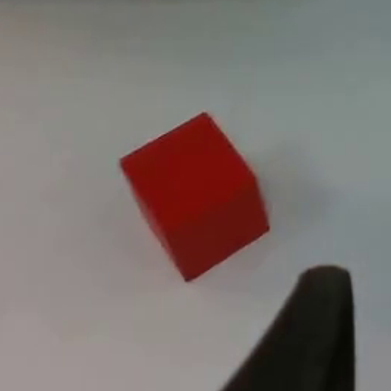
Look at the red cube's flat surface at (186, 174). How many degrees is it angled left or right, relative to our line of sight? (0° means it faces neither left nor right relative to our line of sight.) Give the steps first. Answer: Normal (right, down, forward): [-0.19, -0.54, -0.82]
Result: Left by 13°.
